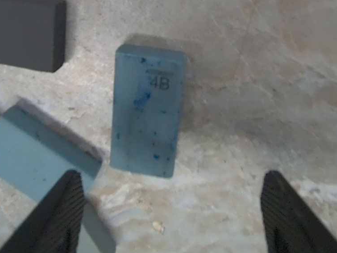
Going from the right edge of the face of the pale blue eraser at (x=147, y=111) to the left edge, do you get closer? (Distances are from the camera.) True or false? False.
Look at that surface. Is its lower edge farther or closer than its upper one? Farther.
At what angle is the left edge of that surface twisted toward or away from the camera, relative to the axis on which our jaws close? Away by 7 degrees.
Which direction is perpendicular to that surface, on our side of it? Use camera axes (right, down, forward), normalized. x=-0.15, y=0.51, z=-0.85
